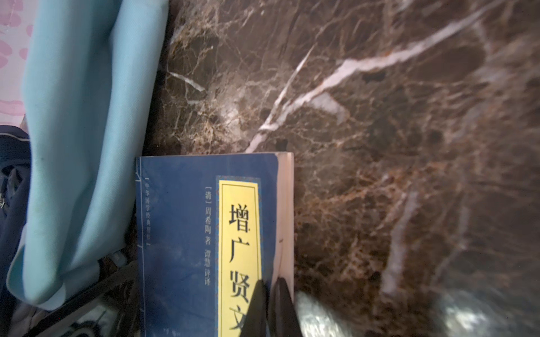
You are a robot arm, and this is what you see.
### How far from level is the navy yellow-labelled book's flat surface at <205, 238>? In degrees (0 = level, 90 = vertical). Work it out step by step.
Normal (right, down, forward): [-0.43, 0.03, -0.90]
Up: [-0.47, 0.00, -0.88]
Result: 3 degrees

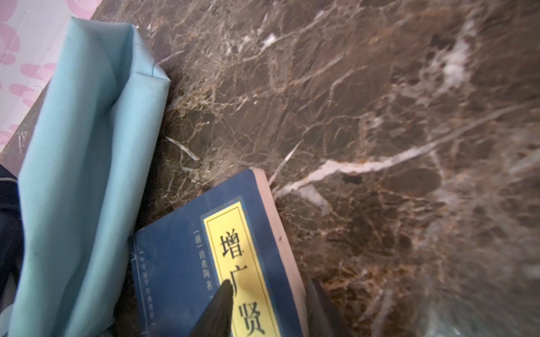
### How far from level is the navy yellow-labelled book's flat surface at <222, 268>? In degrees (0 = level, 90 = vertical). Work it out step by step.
Normal (right, down, forward): [-0.43, -0.08, -0.90]
Up: [-0.42, -0.09, -0.90]
Result: 0 degrees

